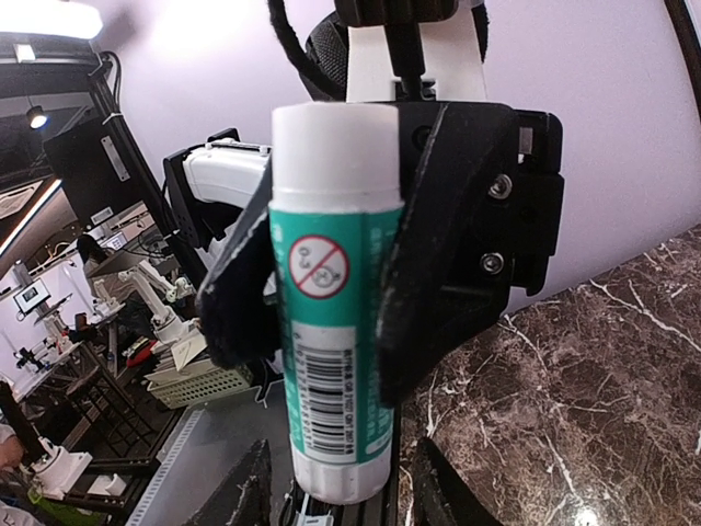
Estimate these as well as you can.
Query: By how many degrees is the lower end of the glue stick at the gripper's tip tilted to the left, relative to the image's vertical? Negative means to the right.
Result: -2
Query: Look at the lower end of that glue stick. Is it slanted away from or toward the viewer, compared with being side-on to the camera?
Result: away
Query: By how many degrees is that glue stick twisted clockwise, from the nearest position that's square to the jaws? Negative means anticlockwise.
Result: -1
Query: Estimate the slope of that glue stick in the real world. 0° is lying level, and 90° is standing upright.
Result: 65 degrees
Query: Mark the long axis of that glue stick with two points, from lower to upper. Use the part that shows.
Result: <339, 504> and <326, 103>
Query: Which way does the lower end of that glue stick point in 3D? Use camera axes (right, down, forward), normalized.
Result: (0.02, 0.96, 0.27)
